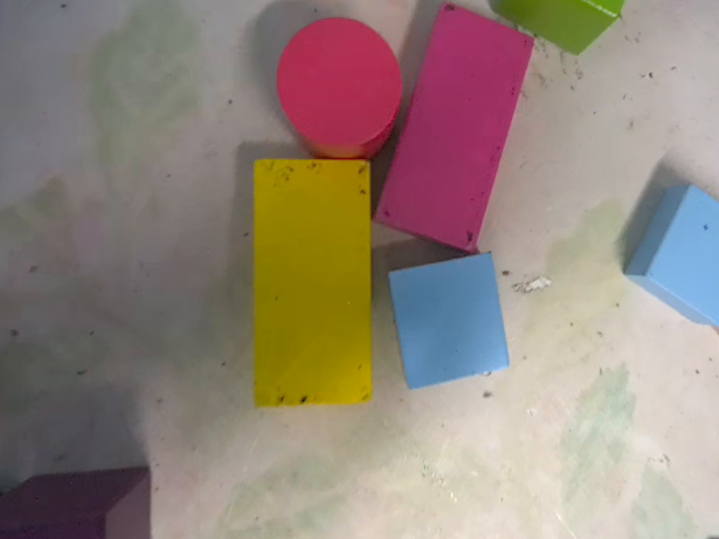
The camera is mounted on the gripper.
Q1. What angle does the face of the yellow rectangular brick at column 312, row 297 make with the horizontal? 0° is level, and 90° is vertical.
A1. 1 deg.

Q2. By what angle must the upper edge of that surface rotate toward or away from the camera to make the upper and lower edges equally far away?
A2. Turn it 3 deg away from the camera.

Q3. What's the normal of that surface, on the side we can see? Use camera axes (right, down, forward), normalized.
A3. (-0.01, 0.02, -1.00)

